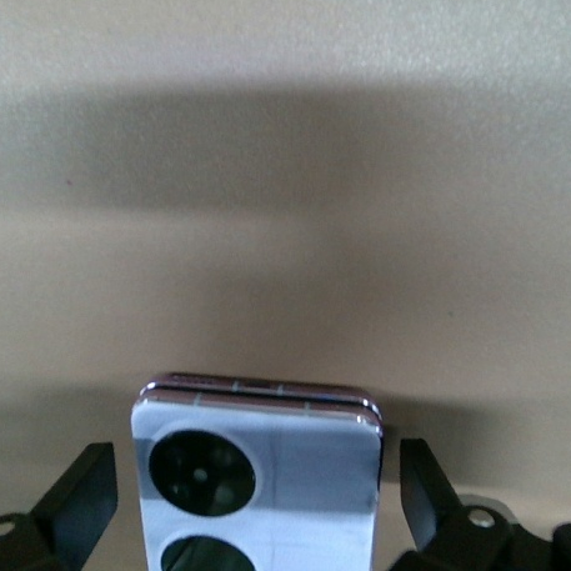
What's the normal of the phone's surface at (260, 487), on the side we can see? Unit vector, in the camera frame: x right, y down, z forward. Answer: x=-0.12, y=0.34, z=-0.93
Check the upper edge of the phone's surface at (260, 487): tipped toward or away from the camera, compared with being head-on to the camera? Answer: Toward
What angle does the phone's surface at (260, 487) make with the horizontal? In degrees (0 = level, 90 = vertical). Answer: 2 deg
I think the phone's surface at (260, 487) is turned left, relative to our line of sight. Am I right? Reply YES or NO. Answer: YES
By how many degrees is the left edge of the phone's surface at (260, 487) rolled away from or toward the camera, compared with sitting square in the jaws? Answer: Away by 7 deg
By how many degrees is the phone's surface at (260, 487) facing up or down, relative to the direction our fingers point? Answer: Down by 12 deg
